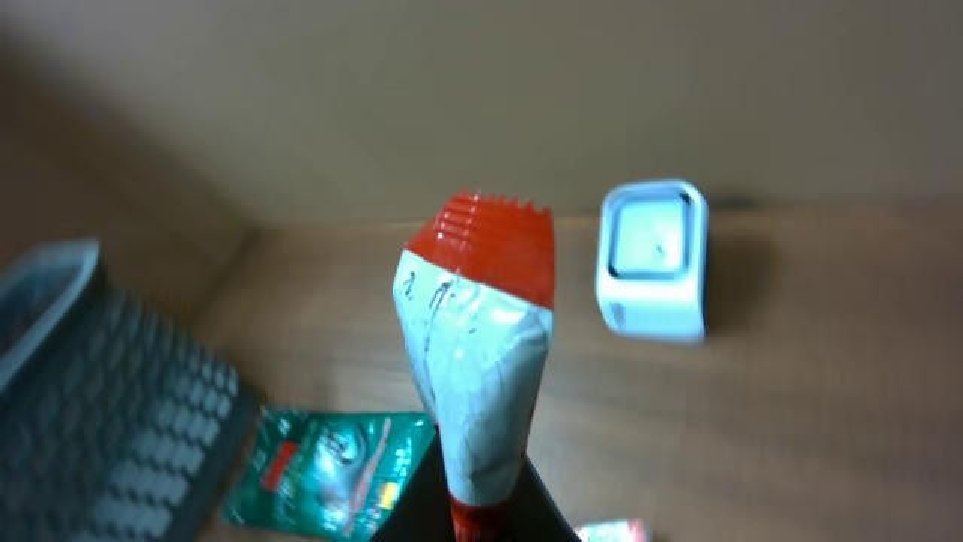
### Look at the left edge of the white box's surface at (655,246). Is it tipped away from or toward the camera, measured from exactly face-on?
away

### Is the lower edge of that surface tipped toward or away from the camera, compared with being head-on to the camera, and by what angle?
21° toward

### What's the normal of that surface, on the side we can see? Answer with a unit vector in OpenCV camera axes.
[-0.51, -0.30, -0.80]

